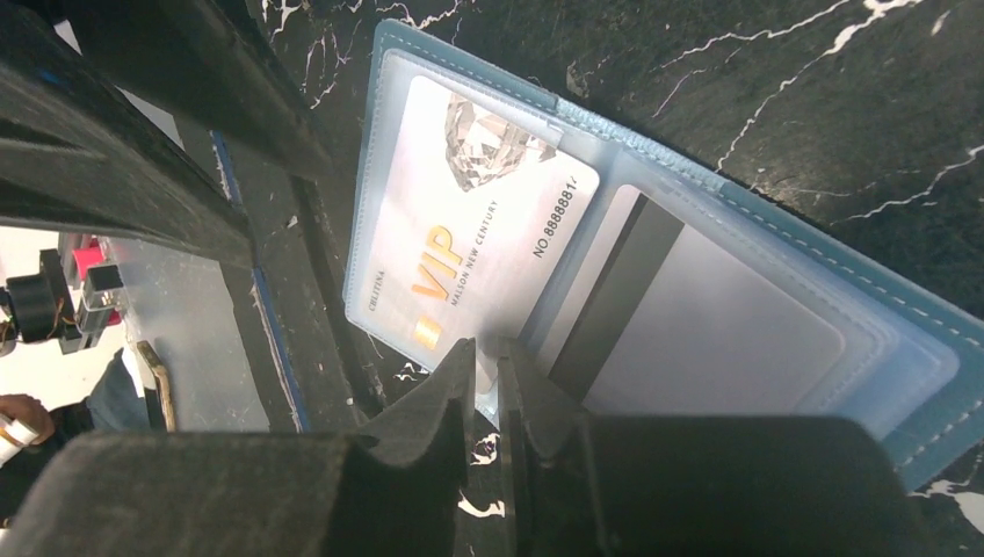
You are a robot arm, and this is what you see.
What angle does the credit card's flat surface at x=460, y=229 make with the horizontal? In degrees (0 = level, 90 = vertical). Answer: 9°.
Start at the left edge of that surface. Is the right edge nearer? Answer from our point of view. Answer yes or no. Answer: Yes.
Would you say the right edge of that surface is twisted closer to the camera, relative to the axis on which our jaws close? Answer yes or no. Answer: Yes.
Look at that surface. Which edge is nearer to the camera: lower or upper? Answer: Upper.
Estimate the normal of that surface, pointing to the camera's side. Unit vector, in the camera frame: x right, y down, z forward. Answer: x=-0.60, y=0.30, z=-0.74
